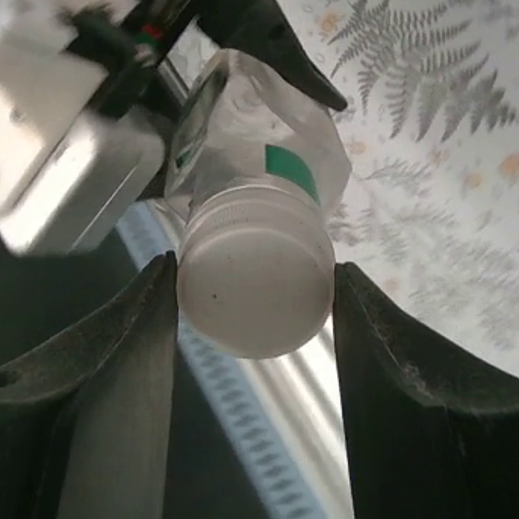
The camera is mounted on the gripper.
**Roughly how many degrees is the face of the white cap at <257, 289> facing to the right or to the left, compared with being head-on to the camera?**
0 deg

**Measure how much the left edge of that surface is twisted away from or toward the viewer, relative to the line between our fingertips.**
toward the viewer by 1 deg

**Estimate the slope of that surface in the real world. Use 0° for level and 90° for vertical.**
37 deg

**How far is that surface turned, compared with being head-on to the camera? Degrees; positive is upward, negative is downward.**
-27

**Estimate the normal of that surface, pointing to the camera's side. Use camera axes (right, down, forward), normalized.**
x=0.00, y=0.41, z=-0.91

